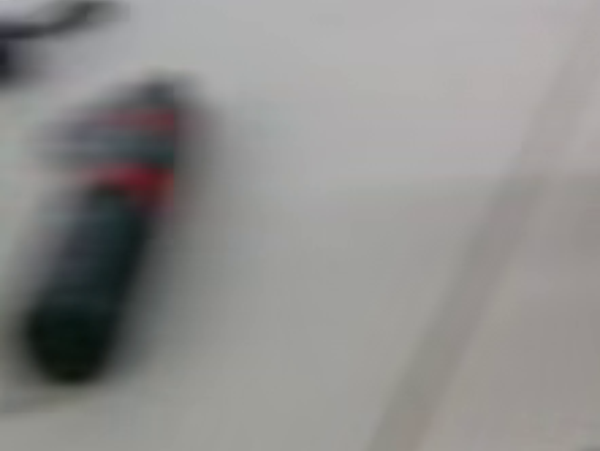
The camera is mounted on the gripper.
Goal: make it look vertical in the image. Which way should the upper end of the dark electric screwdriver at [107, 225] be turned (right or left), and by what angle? turn it left by 19 degrees
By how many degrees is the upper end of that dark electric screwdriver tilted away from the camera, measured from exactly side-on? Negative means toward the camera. 55
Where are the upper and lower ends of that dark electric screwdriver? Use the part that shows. [157, 78] and [54, 380]
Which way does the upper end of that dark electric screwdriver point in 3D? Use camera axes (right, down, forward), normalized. [0.05, -0.57, 0.82]
